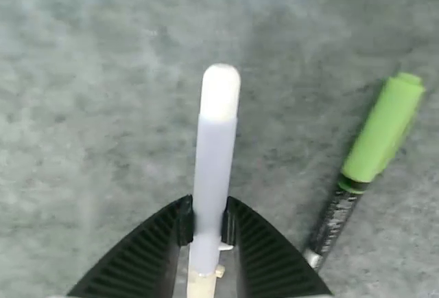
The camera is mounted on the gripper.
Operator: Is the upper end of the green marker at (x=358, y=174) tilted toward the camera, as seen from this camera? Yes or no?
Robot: yes
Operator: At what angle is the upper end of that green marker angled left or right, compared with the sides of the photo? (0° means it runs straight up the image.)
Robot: right by 28 deg
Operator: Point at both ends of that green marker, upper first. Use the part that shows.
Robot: (x=412, y=74) and (x=309, y=265)
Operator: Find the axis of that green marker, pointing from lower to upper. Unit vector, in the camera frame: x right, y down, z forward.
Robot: [0.24, -0.86, -0.44]
